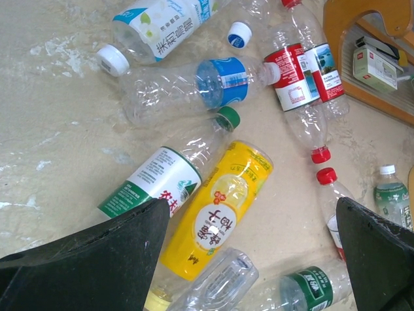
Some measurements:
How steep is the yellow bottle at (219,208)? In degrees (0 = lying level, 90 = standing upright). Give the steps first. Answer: Ends: upper (258,149); lower (175,273)
Axis, lower to upper (right, down, forward): (0.57, -0.79, 0.21)
Up: (0.42, -0.09, -0.90)
Result: 7 degrees
